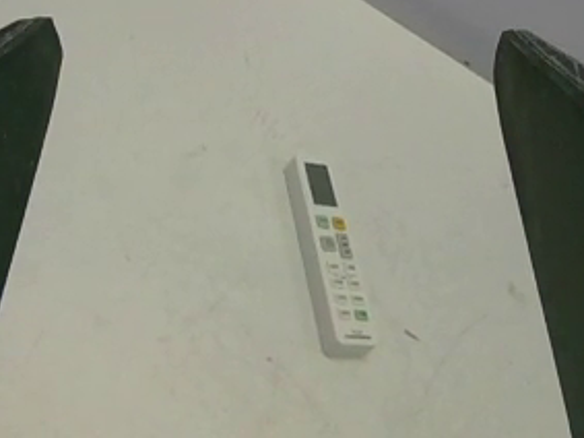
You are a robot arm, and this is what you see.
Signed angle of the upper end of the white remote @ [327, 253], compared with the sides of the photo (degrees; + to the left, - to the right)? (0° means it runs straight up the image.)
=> 14
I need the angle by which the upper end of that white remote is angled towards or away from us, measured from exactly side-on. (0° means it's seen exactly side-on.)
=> 25 degrees away
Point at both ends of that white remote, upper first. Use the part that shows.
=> [302, 156] and [354, 358]
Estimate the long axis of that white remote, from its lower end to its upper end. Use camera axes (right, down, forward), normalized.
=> x=-0.21, y=-0.86, z=0.46
